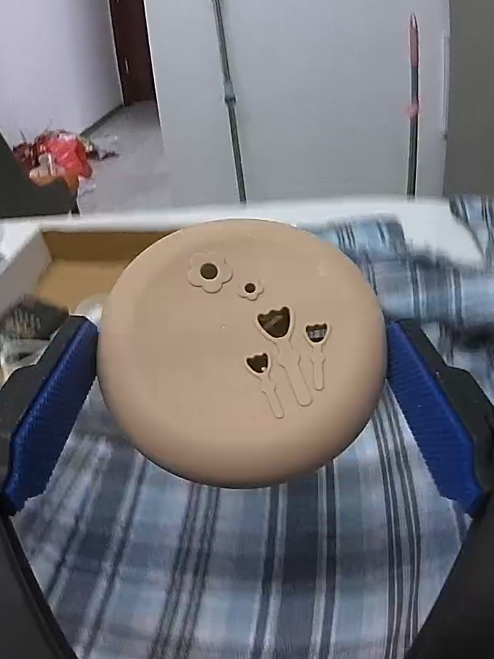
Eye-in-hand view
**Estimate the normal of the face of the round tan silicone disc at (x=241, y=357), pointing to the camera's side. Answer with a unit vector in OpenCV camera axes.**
(0.01, -0.45, -0.90)

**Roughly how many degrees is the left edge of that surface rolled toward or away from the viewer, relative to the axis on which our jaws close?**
Away by 1 degree

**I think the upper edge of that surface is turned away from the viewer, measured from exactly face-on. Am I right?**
Yes

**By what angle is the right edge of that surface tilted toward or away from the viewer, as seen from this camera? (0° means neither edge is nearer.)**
0 degrees

